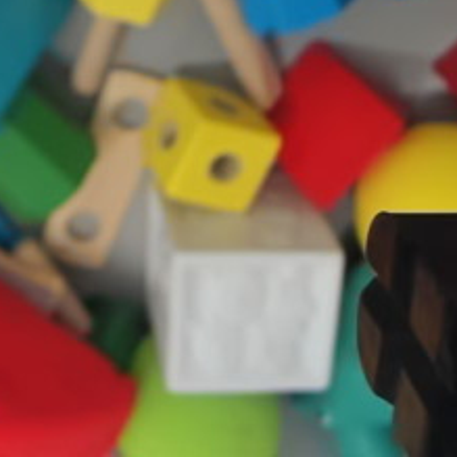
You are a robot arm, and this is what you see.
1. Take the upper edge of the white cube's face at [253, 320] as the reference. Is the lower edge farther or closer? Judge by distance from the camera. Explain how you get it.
Normal (right, down, forward): x=0.20, y=0.55, z=-0.81
Result: Farther
